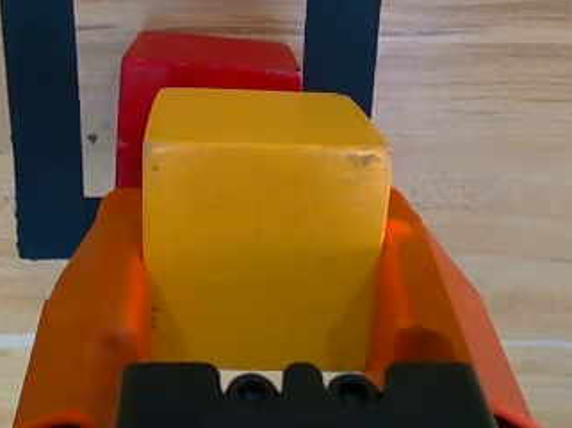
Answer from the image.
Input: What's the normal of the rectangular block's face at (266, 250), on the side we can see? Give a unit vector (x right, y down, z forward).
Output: (0.11, 0.39, -0.92)
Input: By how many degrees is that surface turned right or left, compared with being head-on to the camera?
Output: 5 deg right
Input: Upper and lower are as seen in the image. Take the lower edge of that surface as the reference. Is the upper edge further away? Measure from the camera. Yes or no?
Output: No
